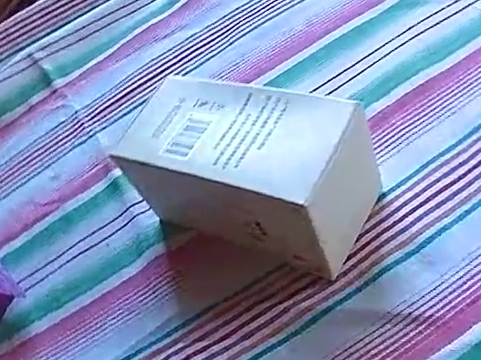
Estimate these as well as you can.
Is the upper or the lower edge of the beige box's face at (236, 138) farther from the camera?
upper
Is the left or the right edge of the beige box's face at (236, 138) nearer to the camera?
right
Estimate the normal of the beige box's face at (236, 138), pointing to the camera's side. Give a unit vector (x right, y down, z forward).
[-0.32, -0.62, -0.71]
